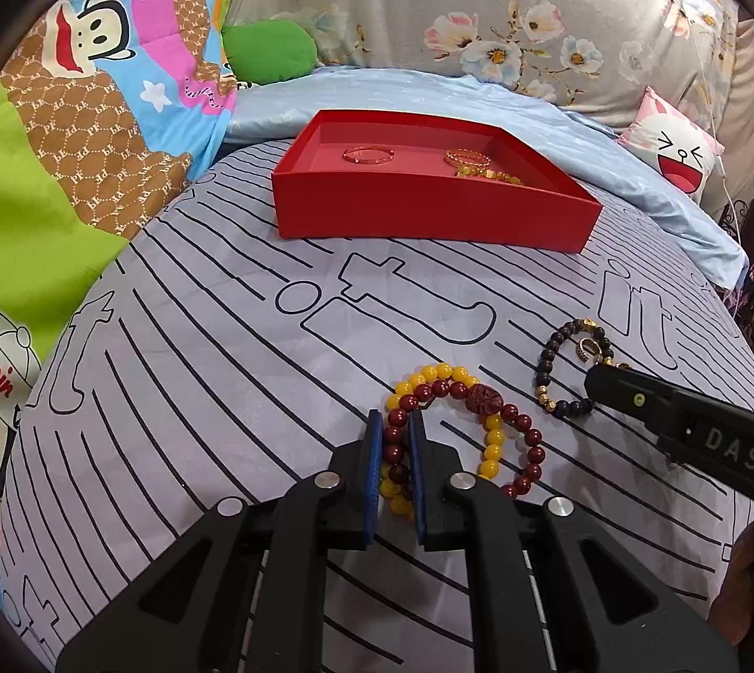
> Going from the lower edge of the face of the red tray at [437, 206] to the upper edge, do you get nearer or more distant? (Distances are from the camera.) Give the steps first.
Normal (right, down, forward): [0.04, 0.79, -0.61]
Result: nearer
